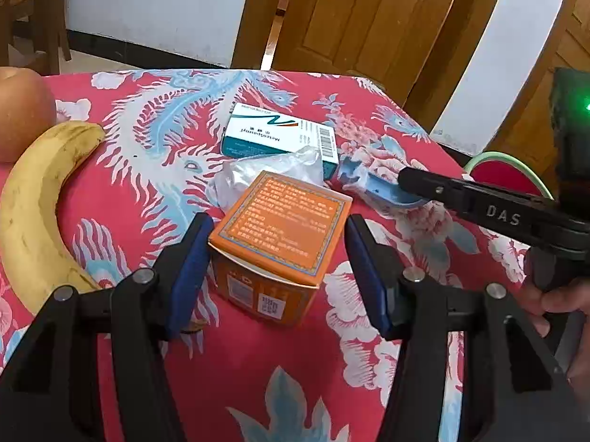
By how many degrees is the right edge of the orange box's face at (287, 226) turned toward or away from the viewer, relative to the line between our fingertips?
Away from the viewer by 5°.
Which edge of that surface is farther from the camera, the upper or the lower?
The upper edge.
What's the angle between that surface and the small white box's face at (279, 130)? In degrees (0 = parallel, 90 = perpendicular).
10°.
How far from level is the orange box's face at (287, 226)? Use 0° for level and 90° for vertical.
10°.
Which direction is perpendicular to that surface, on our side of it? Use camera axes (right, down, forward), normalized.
x=0.13, y=-0.63, z=-0.77
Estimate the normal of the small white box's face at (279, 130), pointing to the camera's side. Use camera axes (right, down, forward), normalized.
x=0.30, y=-0.57, z=-0.76
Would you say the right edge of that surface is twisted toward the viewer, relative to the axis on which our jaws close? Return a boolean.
False
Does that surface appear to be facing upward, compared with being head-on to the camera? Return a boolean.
True
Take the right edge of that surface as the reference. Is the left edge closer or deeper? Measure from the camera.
Closer.
